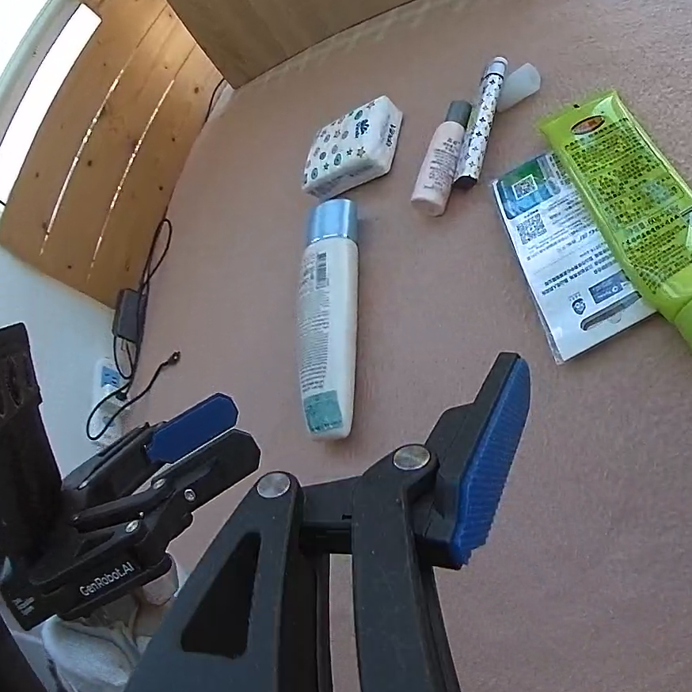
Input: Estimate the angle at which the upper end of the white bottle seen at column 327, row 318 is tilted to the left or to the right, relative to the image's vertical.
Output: To the right by 1°
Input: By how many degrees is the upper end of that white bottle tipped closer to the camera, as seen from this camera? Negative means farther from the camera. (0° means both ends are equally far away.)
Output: -19
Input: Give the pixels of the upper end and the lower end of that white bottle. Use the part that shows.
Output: column 336, row 198 and column 330, row 438
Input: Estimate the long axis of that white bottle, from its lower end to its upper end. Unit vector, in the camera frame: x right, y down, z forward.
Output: [0.01, -0.97, 0.26]
